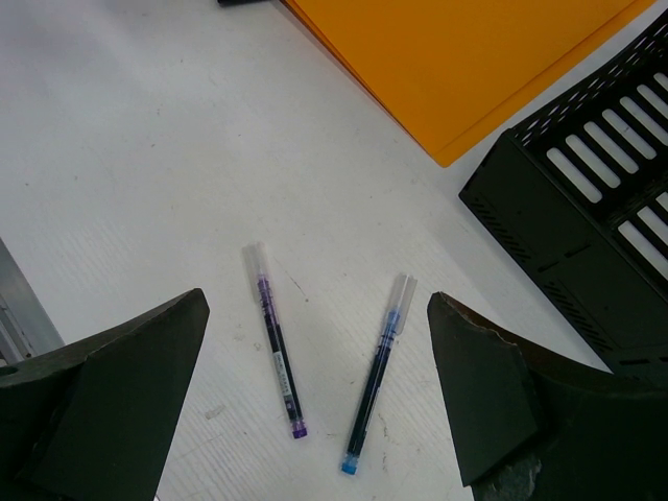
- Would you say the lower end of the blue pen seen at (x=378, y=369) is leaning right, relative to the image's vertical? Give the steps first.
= Ends: lower (x=345, y=472); upper (x=408, y=275)
Result: No
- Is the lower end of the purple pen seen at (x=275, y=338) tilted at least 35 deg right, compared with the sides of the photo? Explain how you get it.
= Ends: lower (x=300, y=437); upper (x=252, y=244)
Result: No
